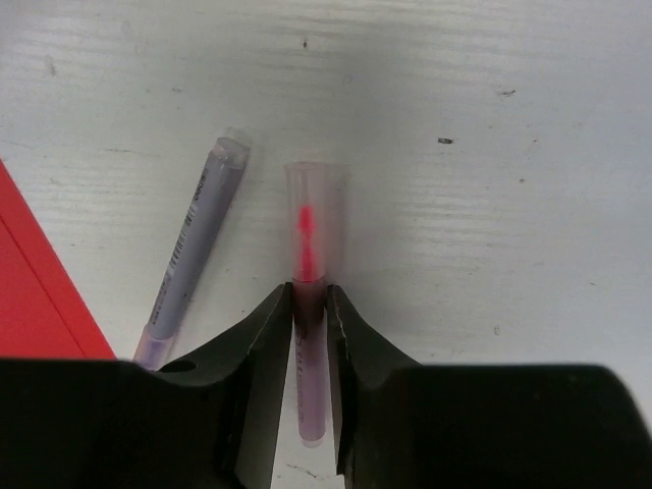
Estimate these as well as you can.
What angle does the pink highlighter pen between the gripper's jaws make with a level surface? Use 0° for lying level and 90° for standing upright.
1 degree
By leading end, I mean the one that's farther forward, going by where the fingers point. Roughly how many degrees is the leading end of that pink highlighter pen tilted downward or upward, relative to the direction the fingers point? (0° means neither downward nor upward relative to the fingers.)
62 degrees upward
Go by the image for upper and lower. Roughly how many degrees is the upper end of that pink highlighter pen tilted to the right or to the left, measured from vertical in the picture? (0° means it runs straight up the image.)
2 degrees to the left
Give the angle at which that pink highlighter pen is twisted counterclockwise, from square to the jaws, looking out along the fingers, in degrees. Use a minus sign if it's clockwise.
1
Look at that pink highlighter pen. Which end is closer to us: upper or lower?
the upper end
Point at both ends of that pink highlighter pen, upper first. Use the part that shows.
(305, 162) and (312, 446)
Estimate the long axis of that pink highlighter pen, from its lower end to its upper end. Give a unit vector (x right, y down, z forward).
[-0.01, -0.93, -0.37]
